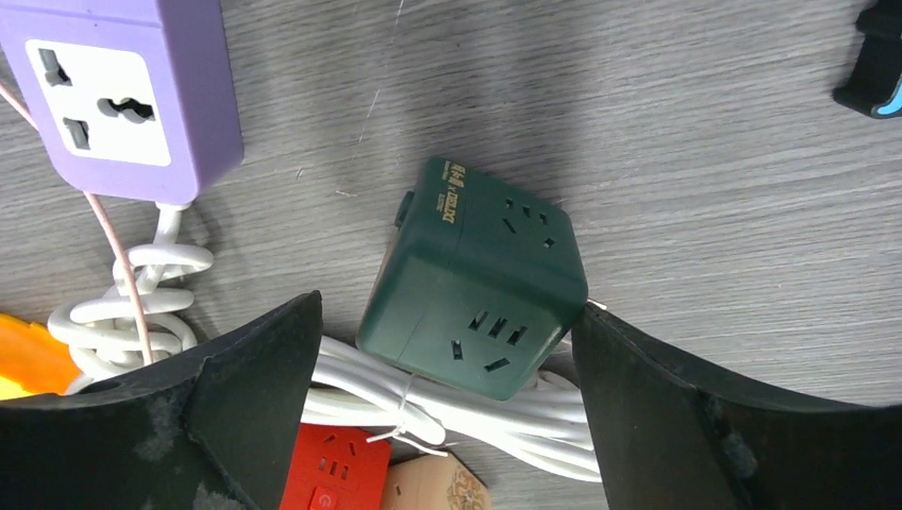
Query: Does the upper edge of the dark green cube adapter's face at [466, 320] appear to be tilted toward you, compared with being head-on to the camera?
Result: yes
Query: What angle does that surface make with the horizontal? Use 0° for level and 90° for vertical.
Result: 3 degrees
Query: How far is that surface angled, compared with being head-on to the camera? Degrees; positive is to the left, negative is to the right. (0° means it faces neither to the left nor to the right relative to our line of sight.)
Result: 2
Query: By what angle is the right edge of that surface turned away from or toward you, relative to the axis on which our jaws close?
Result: toward me by 3 degrees
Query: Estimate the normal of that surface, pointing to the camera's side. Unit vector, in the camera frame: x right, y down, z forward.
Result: x=-0.05, y=0.53, z=-0.85
